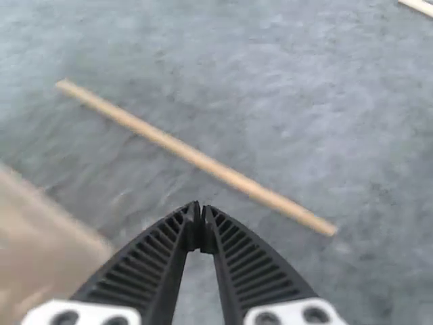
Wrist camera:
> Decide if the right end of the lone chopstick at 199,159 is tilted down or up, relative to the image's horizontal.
down
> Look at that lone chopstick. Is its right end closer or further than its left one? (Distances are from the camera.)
closer
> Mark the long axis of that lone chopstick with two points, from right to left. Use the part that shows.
335,234 and 57,81
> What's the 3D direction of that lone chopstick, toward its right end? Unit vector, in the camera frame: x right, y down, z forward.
[0.83, 0.45, -0.34]
